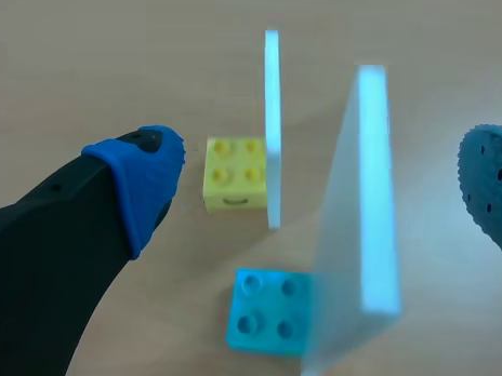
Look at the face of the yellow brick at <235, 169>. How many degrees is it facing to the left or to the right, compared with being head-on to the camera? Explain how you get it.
Normal (right, down, forward): (0.06, -0.34, -0.94)
Result: 2 deg right
